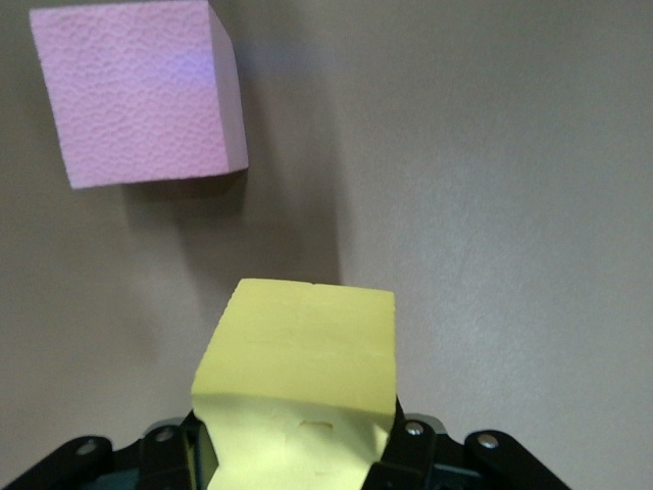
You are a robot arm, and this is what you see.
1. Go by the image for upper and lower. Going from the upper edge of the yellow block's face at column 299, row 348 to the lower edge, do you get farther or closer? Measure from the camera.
Closer.
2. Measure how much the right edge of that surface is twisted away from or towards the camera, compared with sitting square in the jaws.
1 deg away.
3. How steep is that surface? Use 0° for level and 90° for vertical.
71 deg.
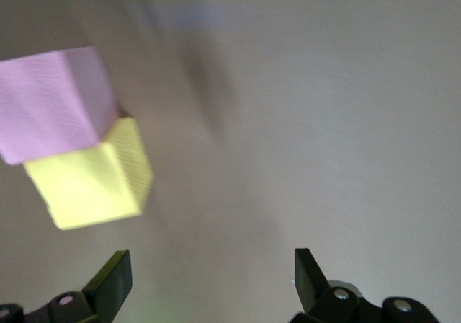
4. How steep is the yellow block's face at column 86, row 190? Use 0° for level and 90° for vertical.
6 deg.
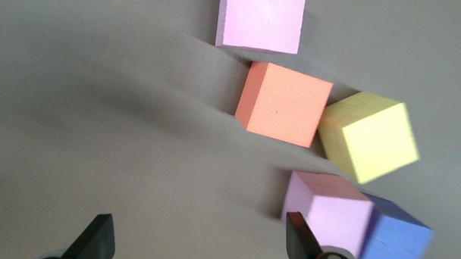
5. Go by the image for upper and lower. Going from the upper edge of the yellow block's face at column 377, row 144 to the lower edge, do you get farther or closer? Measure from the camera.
Farther.
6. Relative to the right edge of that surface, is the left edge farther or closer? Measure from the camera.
Closer.
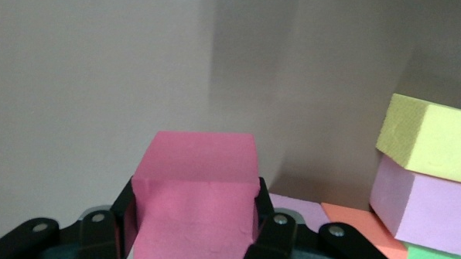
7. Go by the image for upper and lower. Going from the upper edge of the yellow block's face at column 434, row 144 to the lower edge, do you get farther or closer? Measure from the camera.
Farther.
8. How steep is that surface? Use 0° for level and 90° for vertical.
2 deg.
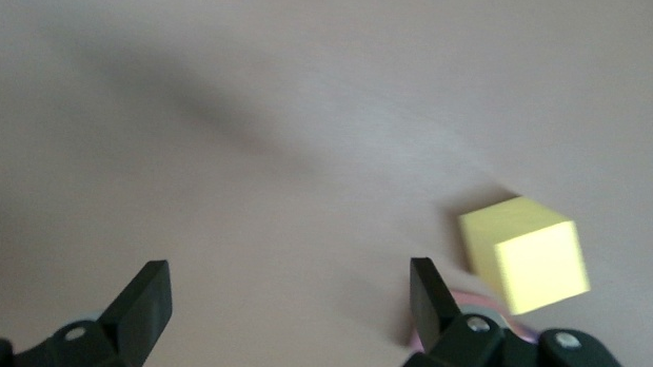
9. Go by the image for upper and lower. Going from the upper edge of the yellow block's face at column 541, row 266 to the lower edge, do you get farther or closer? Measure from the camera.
Farther.
